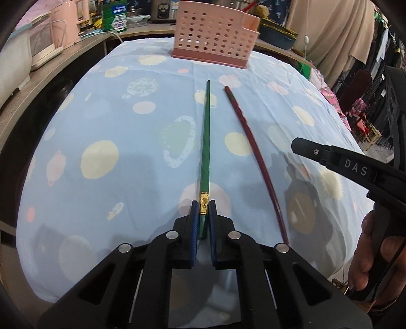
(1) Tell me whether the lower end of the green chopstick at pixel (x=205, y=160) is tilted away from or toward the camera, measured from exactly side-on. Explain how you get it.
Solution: Ends: lower (x=202, y=239); upper (x=207, y=80)
Axis, upper to lower (right, down, forward): [-0.04, 0.84, -0.55]
Result: Toward.
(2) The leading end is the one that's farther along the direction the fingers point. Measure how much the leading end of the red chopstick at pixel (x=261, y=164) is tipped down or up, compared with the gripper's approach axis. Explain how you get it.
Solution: Ends: upper (x=225, y=86); lower (x=287, y=245)
Axis, lower to upper (right, down, forward): [-0.18, -0.85, 0.49]
Fingers: [-0.01, -0.27, 0.96]
Result: Up by 45°.
